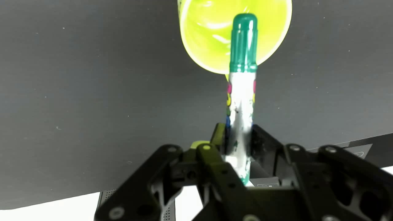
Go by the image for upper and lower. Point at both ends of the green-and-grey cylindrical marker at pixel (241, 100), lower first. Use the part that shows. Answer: (235, 183) and (247, 13)
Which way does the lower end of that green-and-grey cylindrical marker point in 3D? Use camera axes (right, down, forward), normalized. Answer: [-0.02, 0.97, 0.24]
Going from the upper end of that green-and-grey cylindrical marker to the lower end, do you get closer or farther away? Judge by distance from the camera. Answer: Farther away
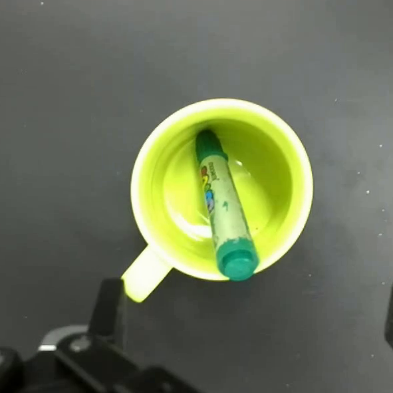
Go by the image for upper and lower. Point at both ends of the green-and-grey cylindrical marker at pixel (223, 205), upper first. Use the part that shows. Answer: (204, 130) and (241, 280)
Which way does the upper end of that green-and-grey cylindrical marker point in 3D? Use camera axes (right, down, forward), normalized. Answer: [-0.11, -0.58, 0.81]
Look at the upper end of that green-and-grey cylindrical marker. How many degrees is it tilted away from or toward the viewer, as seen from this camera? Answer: Away from the viewer by 54 degrees
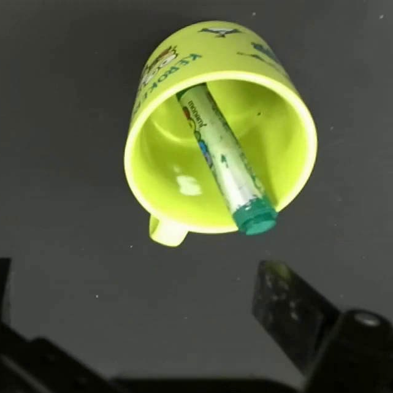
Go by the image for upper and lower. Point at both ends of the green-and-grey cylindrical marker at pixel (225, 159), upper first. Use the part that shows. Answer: (191, 86) and (261, 233)
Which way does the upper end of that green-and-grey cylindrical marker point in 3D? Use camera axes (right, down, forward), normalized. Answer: [-0.34, -0.84, 0.42]
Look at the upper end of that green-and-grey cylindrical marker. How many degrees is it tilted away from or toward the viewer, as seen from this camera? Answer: Away from the viewer by 28 degrees
